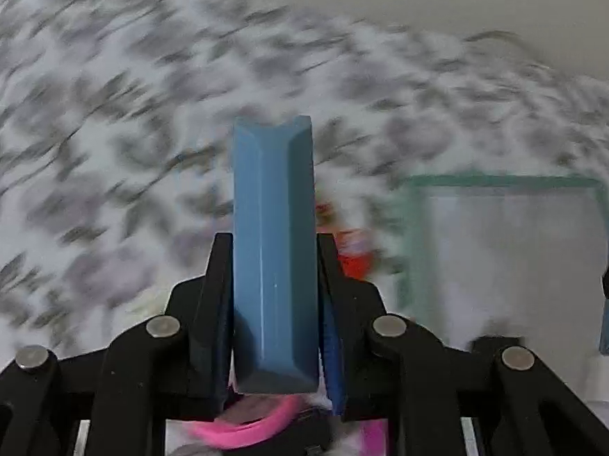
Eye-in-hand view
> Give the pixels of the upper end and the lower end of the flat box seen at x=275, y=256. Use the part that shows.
x=270, y=117 and x=280, y=394
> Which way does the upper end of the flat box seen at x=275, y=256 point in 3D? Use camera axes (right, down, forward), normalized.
(-0.05, -0.99, 0.16)
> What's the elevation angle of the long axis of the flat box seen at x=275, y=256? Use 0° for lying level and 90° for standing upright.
13 deg.
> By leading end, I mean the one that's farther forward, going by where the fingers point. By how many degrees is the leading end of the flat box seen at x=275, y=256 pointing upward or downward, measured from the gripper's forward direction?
53 deg up.
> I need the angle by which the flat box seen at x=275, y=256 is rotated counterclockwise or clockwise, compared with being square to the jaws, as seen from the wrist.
2 deg CCW.
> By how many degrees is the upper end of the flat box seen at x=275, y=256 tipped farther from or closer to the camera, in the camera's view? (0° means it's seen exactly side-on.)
6 deg farther.
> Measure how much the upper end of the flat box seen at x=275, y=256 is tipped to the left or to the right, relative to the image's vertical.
2 deg left.
